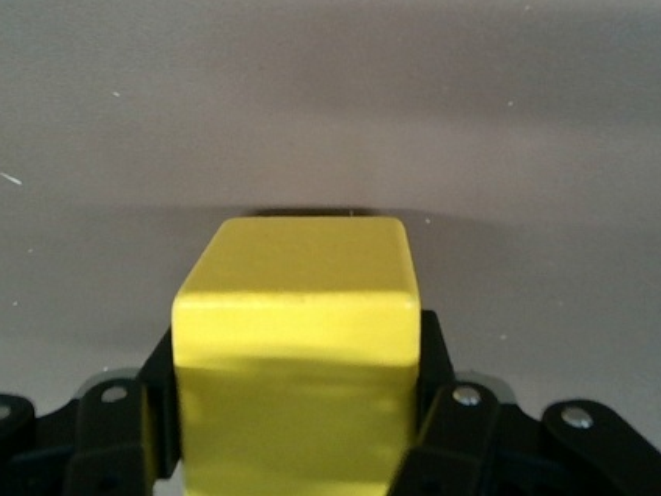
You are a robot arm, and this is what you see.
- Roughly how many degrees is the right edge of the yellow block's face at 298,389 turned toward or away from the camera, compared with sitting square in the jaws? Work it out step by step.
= Normal (right, down, forward): [0.00, 0.27, -0.96]
Line between the fingertips: [1.00, -0.01, -0.03]
Result: 2° away
